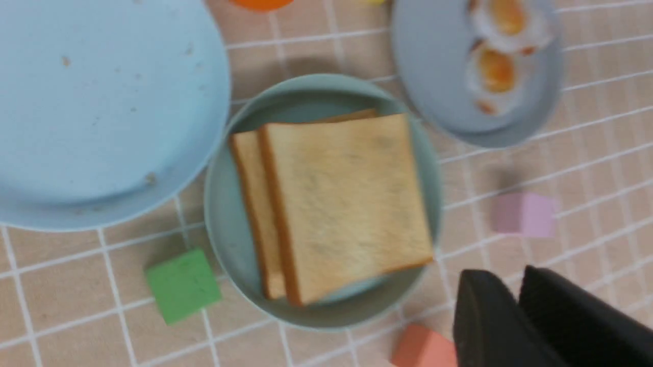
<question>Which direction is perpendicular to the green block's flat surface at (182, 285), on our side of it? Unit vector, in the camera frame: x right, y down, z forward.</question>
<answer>[0.38, -0.08, -0.92]</answer>
